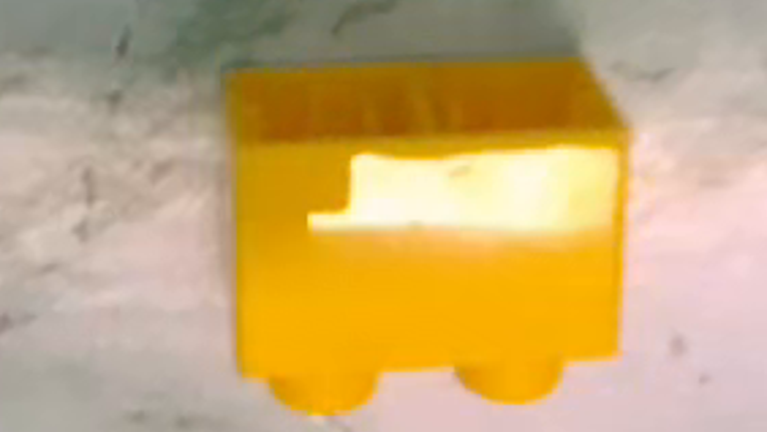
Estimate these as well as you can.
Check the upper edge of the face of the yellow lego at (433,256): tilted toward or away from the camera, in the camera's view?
toward the camera
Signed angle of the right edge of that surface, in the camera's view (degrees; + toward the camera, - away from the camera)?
-11
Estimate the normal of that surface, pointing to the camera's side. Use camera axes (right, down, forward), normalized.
x=0.15, y=0.43, z=-0.89
